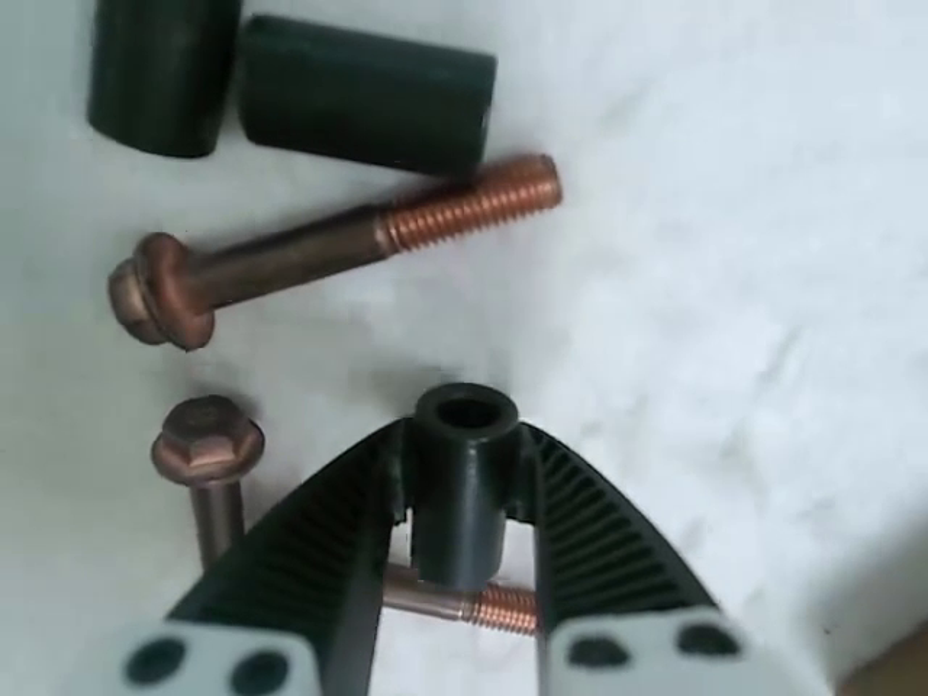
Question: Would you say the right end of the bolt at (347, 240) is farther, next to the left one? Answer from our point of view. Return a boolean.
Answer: false

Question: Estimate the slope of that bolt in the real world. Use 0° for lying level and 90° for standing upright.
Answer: 2 deg

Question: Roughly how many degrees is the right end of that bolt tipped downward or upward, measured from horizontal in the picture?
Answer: up by 17 deg

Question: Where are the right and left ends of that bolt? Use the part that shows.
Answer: (559, 176) and (113, 310)

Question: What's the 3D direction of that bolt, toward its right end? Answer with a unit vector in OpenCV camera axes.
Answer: (0.95, -0.26, -0.16)

